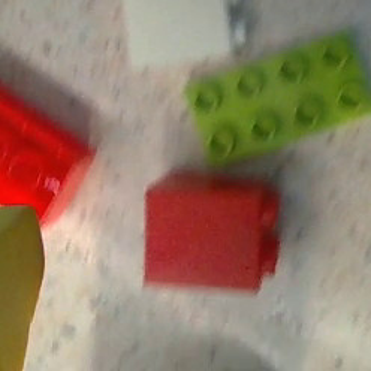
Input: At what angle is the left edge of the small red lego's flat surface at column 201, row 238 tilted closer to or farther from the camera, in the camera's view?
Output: Farther by 13°.
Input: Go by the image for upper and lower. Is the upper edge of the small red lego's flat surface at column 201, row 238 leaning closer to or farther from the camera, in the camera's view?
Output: Closer.
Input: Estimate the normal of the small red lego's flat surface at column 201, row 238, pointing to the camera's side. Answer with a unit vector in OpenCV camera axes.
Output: x=-0.24, y=0.18, z=-0.95
